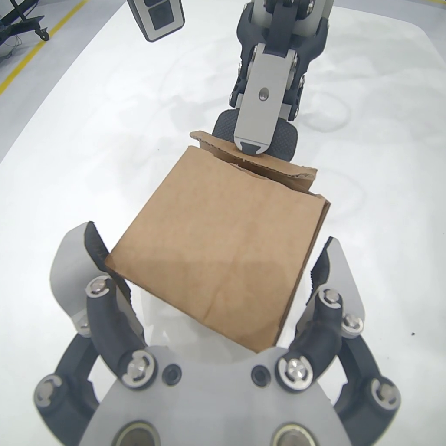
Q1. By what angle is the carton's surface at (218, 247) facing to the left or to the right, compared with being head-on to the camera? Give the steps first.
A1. Normal (right, down, forward): [0.03, -0.43, -0.90]
Result: to the right by 1°

